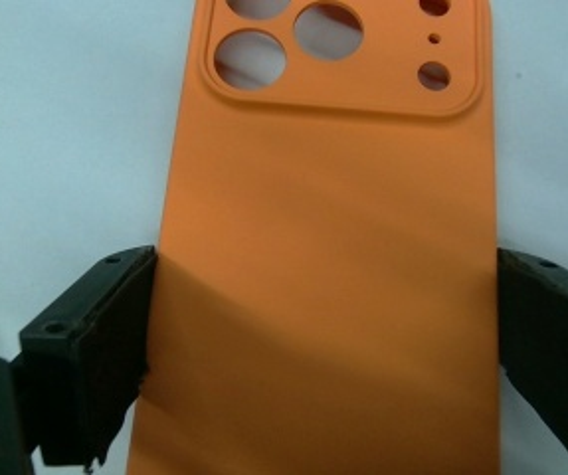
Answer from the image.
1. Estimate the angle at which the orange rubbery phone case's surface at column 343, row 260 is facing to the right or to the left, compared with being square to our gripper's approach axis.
3 degrees left.
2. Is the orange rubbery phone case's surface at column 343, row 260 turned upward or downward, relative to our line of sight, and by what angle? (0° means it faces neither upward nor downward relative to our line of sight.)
8 degrees up.
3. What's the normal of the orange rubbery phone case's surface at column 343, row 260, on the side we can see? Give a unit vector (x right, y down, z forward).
[-0.03, -0.18, -0.98]
